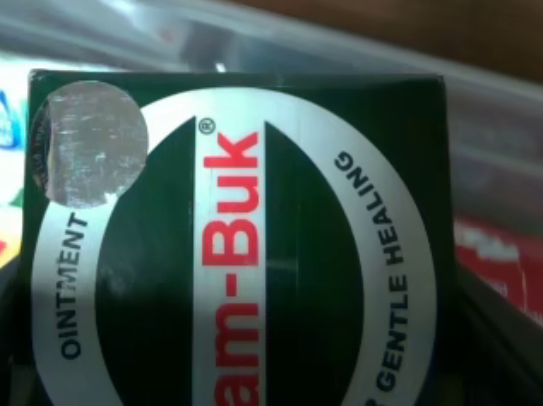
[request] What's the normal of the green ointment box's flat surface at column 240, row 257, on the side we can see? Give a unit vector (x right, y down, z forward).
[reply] (0.11, 0.04, -0.99)
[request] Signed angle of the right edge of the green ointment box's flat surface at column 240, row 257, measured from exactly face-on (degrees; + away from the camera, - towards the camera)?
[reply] 3
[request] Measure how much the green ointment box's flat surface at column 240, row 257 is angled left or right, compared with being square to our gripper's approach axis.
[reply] Right by 4°.
